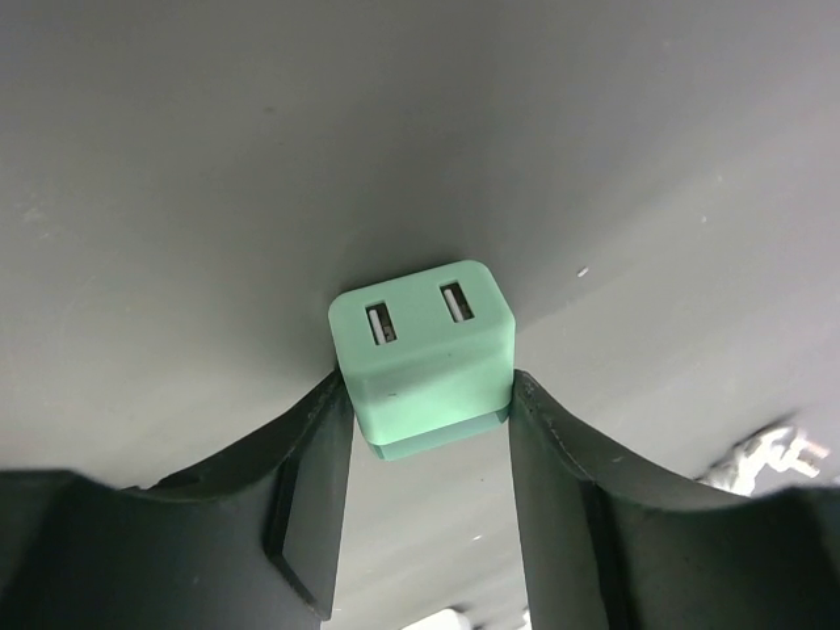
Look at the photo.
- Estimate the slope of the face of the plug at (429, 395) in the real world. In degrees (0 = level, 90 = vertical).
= 6°
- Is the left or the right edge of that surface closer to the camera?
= The left edge
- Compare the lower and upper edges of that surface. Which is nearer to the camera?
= The upper edge
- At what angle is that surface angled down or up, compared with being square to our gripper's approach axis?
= Up by 3°
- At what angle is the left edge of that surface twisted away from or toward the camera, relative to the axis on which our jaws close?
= Toward the camera by 15°
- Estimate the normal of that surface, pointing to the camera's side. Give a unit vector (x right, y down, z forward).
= (0.23, 0.70, -0.67)
